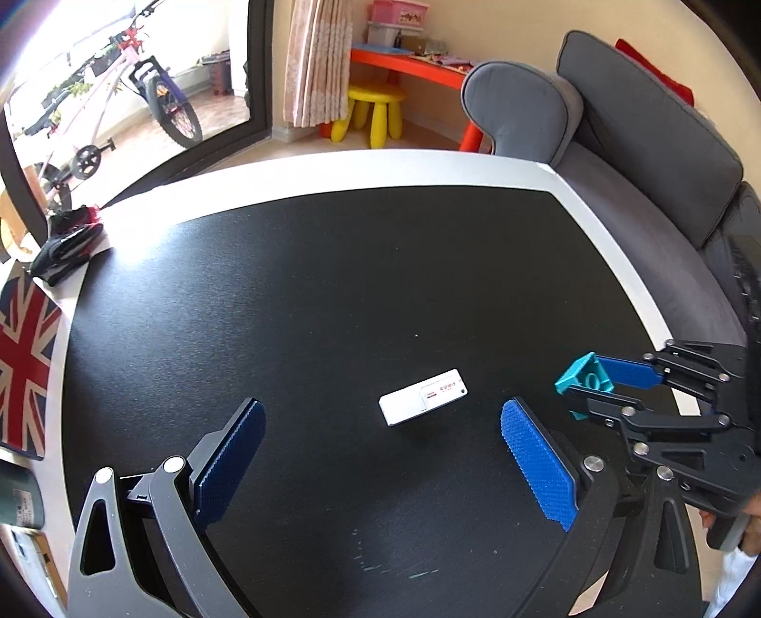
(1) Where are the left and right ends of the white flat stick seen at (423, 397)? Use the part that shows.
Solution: (382, 413) and (463, 380)
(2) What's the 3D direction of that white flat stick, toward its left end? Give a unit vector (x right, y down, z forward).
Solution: x=-0.92, y=0.26, z=-0.28
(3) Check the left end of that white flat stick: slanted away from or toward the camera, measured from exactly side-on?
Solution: Toward the camera
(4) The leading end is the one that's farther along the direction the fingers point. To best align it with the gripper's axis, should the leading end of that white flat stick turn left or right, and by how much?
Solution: Turn it left by 70 deg
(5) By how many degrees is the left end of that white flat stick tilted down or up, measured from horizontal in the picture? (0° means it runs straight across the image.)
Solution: Down by 22 deg
